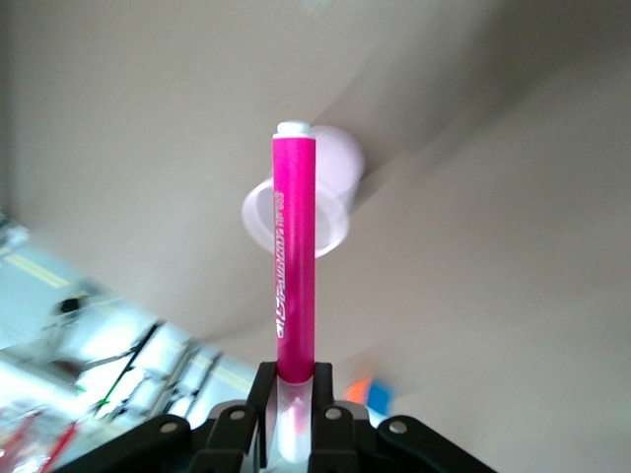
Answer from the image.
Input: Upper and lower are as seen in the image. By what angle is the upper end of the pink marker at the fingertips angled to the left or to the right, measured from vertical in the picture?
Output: 1 degree to the left
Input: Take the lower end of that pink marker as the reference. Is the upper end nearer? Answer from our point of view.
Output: yes
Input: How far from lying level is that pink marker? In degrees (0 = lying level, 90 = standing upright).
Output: 25 degrees
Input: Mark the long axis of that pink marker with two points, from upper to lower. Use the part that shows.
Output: (292, 121) and (296, 462)
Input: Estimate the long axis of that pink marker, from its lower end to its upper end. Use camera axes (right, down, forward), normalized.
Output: x=0.01, y=-0.95, z=-0.32
